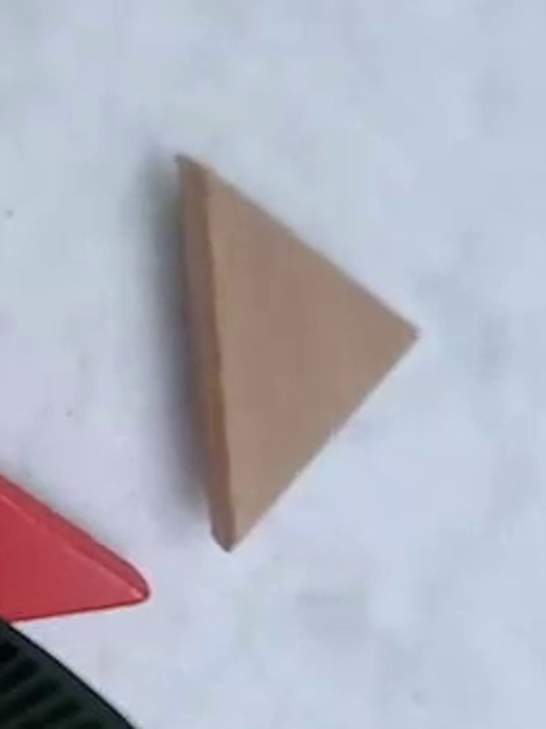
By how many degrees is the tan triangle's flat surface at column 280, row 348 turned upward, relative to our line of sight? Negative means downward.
-12
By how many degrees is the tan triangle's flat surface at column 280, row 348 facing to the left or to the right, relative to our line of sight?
Right by 20°
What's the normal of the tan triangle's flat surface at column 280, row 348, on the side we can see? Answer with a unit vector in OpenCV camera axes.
(0.33, 0.21, -0.92)
